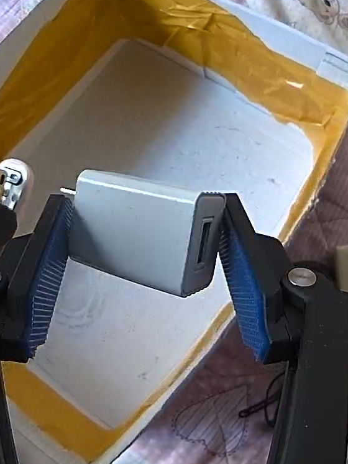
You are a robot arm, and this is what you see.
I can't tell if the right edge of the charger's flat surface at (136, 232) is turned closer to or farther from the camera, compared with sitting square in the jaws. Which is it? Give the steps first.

Normal (right, down, forward): x=-0.44, y=0.14, z=-0.89
Line between the fingertips: x=1.00, y=-0.01, z=0.09
Result: closer to the camera

